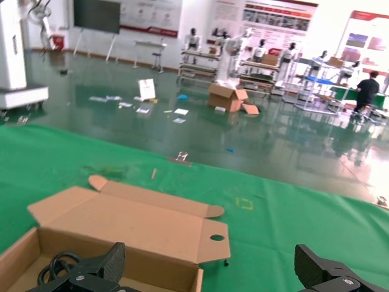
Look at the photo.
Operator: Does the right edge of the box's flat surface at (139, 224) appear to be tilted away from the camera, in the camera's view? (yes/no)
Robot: Yes.
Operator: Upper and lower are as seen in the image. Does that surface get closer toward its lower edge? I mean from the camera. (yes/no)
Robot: Yes.
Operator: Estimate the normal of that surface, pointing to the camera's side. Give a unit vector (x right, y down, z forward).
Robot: (0.20, -0.97, -0.12)
